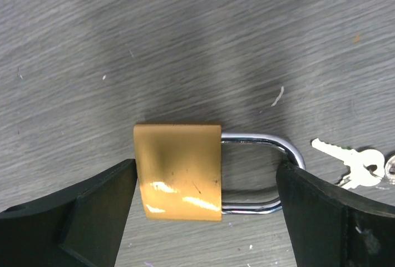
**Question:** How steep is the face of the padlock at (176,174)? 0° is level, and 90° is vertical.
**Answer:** 6 degrees

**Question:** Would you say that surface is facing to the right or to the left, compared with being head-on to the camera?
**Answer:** left

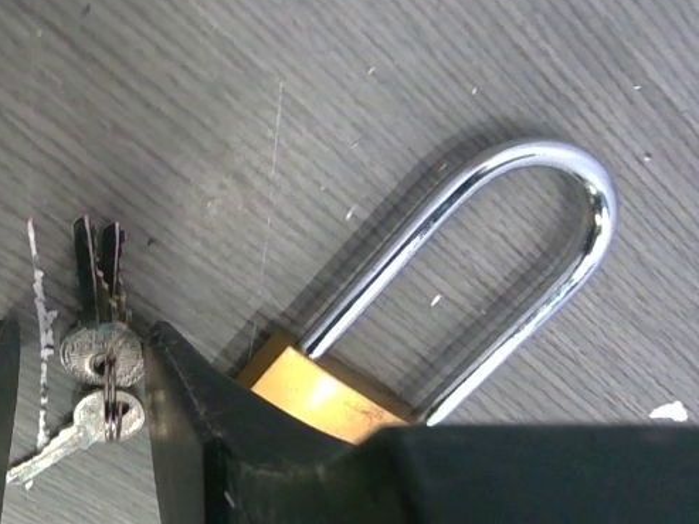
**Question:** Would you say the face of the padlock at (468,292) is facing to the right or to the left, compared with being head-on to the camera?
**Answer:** right

